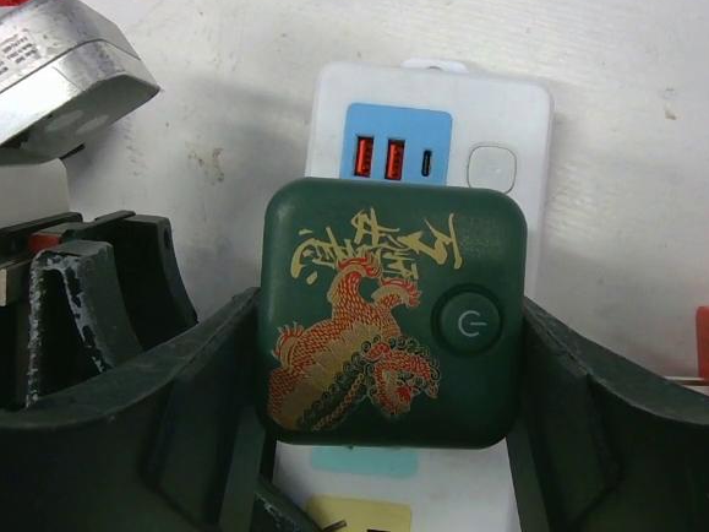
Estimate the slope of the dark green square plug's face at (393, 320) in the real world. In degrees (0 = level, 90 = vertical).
19 degrees.

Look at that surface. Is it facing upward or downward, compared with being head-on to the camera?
Down.

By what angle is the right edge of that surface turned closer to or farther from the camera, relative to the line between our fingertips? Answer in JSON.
{"direction": "farther", "degrees": 3}

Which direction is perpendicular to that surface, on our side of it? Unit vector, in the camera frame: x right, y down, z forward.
[-0.03, 0.11, -0.99]

